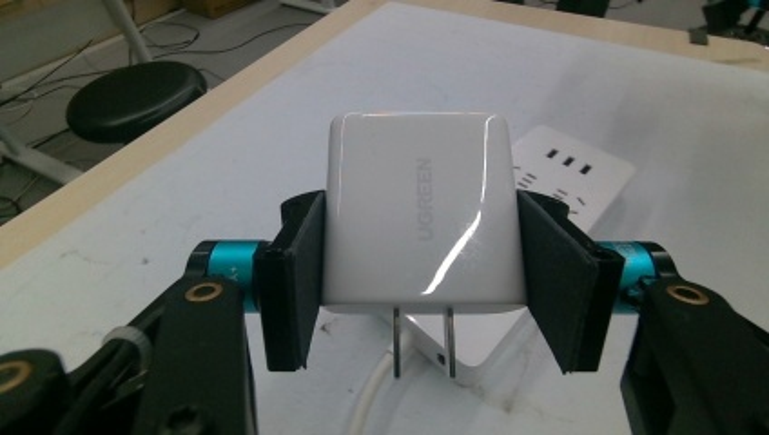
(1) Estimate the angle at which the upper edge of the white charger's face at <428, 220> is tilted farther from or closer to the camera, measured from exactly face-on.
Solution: farther by 15 deg
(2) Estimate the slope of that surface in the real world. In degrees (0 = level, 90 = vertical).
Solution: 28 deg
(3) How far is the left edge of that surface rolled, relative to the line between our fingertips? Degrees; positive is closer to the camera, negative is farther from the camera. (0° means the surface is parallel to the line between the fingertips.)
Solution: -4
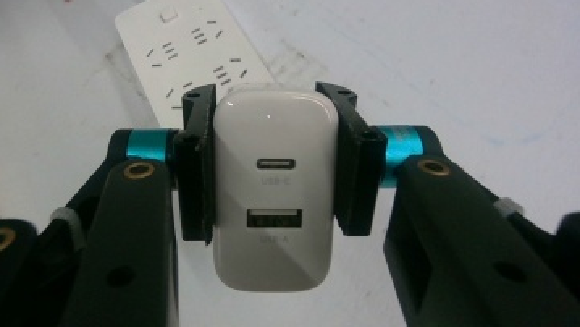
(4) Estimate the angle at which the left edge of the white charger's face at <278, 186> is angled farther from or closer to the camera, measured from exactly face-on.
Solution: closer by 7 deg
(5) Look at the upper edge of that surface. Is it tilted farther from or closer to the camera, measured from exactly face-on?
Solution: closer
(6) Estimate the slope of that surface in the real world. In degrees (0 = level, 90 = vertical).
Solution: 34 deg
